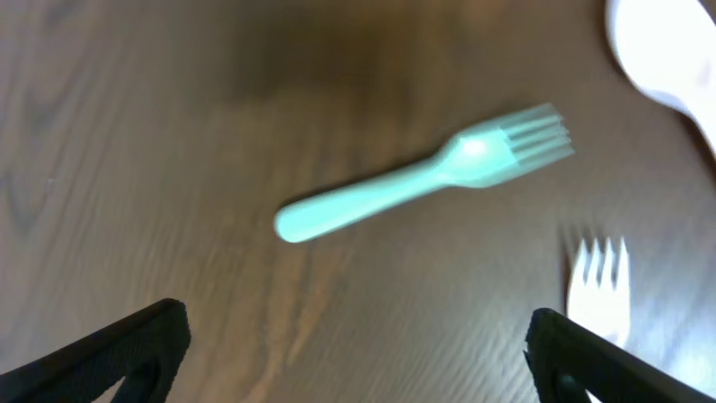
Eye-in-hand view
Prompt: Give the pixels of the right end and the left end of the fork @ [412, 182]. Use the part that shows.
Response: [565, 127] and [276, 231]

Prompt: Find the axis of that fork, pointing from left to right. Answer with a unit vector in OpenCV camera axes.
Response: (0.89, -0.32, -0.32)

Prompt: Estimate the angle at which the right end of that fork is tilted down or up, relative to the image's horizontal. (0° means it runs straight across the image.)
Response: up by 20°

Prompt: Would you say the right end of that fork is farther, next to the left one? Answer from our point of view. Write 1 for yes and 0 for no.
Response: 0

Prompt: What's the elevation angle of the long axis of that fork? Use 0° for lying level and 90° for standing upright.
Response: 1°

